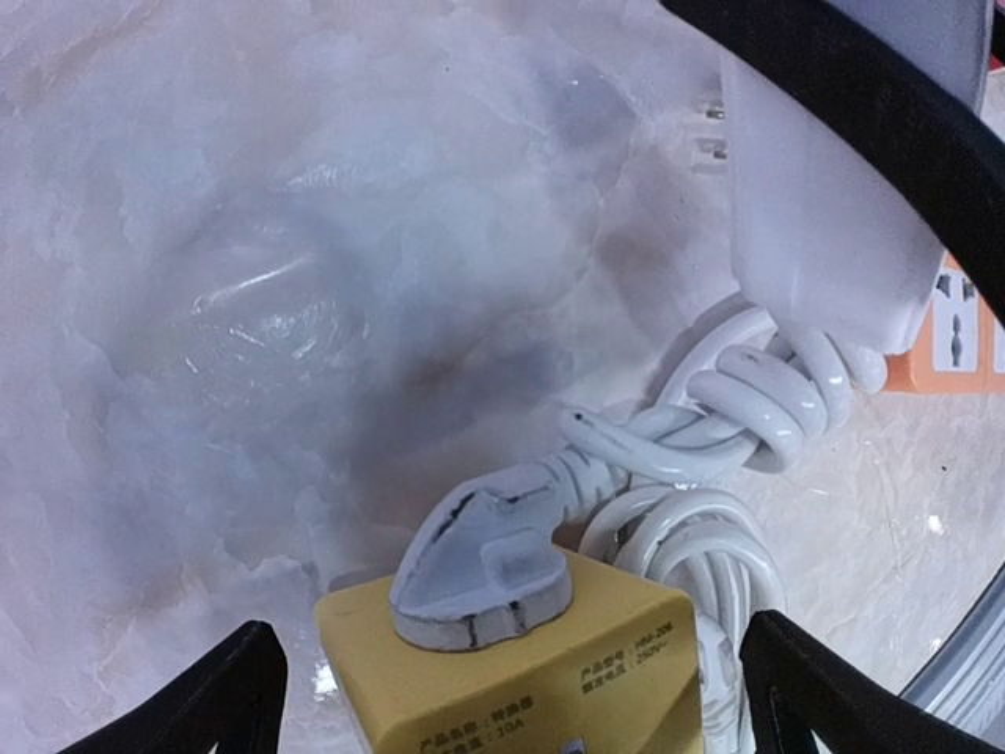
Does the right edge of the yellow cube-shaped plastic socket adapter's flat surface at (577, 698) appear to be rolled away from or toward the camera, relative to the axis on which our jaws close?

Away.

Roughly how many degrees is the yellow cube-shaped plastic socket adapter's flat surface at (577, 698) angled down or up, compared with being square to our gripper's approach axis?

Up by 31 deg.

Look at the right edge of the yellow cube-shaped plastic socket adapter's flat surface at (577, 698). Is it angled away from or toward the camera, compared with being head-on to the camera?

Away.

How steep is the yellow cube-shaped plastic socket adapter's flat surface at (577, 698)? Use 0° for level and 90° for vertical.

11 deg.

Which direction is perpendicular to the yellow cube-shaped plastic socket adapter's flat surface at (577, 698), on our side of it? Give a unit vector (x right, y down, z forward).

[0.34, -0.09, -0.94]

